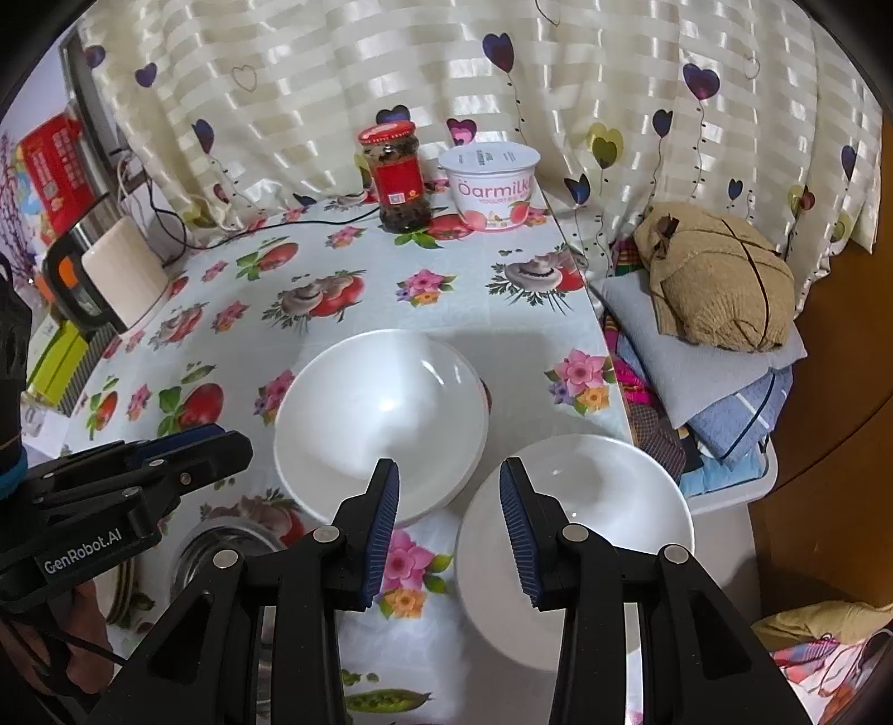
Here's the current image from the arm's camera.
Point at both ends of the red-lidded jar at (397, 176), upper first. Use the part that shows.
(386, 122) and (408, 231)
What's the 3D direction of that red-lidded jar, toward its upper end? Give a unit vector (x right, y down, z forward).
(-0.10, -0.60, -0.79)
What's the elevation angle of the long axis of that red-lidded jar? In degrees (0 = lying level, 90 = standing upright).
88 deg
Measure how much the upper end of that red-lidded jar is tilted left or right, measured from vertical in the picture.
12 deg left
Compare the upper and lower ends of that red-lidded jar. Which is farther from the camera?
The lower end
